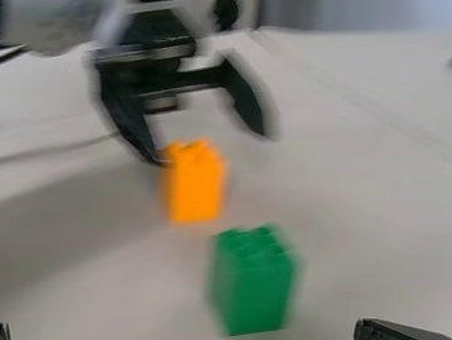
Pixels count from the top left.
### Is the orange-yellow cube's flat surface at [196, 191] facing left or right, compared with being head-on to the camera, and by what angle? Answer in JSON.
{"direction": "right", "degrees": 18}

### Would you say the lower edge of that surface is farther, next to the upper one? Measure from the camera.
Yes.

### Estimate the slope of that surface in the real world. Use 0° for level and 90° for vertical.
86°.

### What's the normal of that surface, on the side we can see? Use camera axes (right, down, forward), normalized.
(0.33, 0.37, -0.87)

